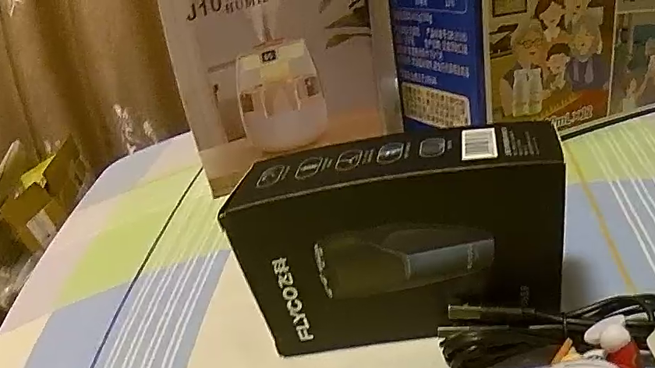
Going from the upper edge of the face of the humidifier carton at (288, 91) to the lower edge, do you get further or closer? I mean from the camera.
Further
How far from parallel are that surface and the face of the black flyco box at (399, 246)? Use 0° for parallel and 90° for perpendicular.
4 degrees
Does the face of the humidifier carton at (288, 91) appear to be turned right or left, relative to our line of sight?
Left
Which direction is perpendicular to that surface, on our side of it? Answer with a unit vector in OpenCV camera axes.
(-0.10, 0.45, -0.89)
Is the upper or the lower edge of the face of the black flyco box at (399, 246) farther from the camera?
Lower
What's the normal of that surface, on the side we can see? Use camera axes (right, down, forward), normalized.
(-0.16, 0.42, -0.89)
